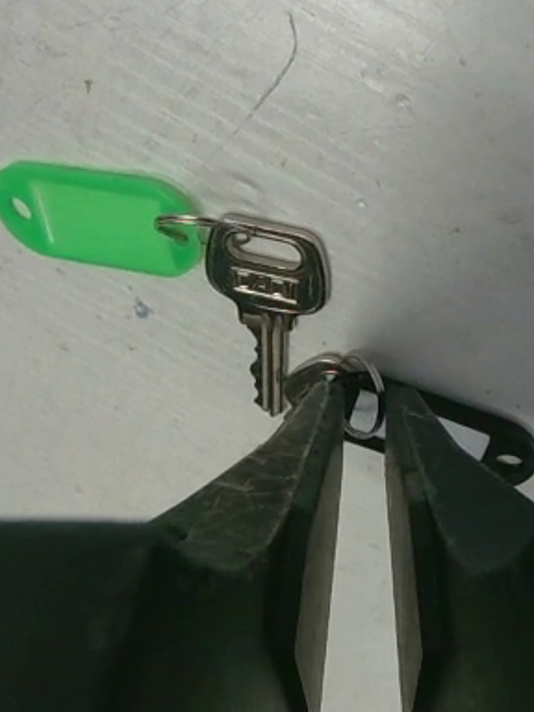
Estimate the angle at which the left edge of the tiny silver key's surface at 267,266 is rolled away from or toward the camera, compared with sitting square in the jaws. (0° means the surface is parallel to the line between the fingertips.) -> 14° away from the camera
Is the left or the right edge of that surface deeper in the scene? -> the left edge
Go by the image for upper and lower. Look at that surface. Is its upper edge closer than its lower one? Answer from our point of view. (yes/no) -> yes
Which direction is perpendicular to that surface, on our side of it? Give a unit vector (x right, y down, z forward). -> x=-0.36, y=0.60, z=-0.72
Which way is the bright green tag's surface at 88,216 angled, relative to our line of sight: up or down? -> down
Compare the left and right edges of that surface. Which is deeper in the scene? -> the left edge
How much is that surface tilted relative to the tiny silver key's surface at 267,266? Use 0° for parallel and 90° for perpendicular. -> 5°
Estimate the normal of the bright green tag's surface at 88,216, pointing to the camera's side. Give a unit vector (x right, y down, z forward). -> x=-0.40, y=0.64, z=-0.65
